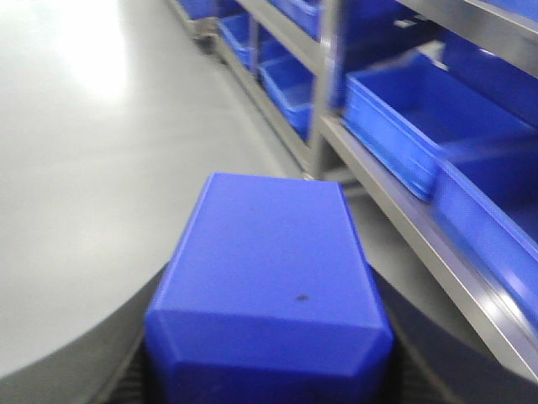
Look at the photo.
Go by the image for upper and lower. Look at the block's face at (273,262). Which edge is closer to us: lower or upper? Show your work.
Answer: Normal (right, down, forward): [0.05, -0.87, -0.49]
Result: Lower
